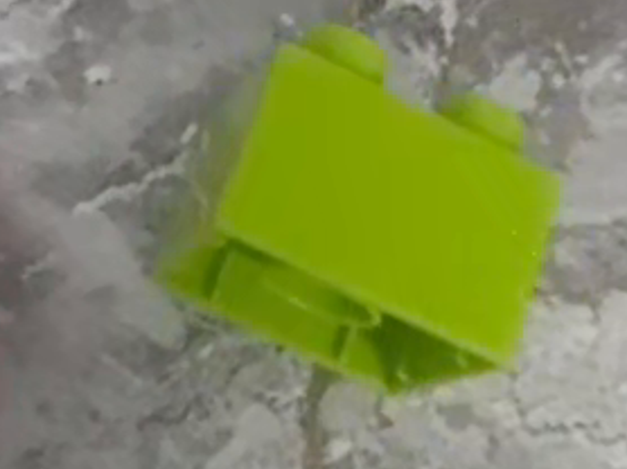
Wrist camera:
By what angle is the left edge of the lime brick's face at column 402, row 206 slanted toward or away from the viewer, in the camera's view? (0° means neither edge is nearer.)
Toward by 21°.
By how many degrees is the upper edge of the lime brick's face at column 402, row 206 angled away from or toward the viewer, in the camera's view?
Away by 13°.
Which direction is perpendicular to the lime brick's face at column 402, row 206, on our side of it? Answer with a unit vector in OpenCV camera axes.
(0.30, -0.20, -0.93)
